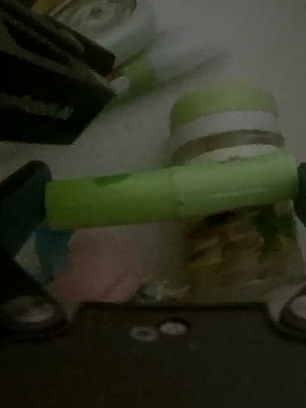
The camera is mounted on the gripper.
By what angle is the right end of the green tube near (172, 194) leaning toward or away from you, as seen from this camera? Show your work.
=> Ends: right (298, 175); left (45, 206)
Axis, left to right (right, down, forward): (0.99, -0.12, 0.02)
Result: Away by 4°.
